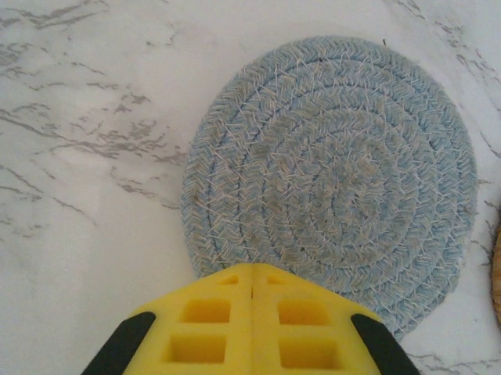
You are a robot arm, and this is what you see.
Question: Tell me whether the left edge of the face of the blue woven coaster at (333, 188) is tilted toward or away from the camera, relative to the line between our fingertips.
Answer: Toward

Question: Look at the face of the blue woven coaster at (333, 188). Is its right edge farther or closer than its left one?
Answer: Farther

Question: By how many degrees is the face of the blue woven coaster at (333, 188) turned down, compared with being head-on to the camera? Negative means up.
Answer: 2

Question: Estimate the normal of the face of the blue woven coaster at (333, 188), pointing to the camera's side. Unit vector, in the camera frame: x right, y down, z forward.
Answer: x=0.21, y=0.02, z=-0.98

